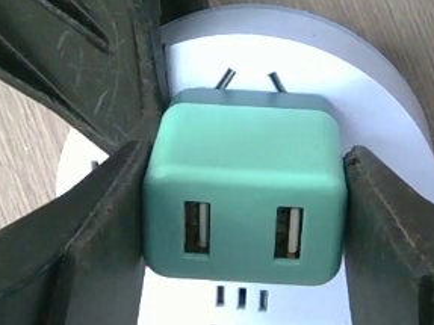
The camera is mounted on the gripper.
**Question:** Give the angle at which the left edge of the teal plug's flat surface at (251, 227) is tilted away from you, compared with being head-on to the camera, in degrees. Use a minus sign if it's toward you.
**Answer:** 3

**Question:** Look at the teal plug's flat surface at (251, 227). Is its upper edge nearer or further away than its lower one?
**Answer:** nearer

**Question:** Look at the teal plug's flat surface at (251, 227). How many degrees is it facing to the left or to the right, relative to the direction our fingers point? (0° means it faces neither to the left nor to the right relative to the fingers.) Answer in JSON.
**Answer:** {"direction": "left", "degrees": 3}

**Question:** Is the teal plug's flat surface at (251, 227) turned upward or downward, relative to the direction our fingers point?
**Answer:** up

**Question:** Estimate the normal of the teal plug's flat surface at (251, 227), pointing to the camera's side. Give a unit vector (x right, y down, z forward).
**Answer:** x=-0.09, y=0.42, z=-0.91

